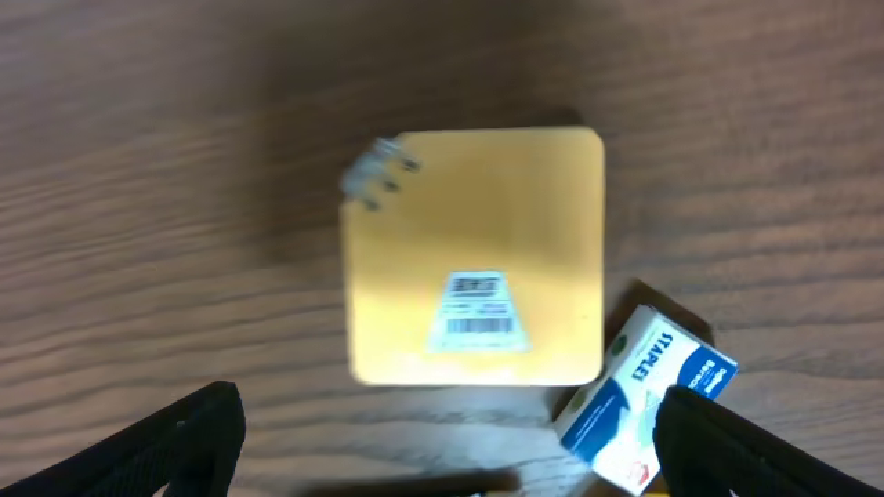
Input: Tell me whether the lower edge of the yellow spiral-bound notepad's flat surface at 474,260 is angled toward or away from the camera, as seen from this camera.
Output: Away.
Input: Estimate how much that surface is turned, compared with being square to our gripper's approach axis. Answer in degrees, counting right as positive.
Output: -4
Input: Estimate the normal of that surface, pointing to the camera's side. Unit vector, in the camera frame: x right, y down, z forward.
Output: (-0.08, 0.15, -0.99)
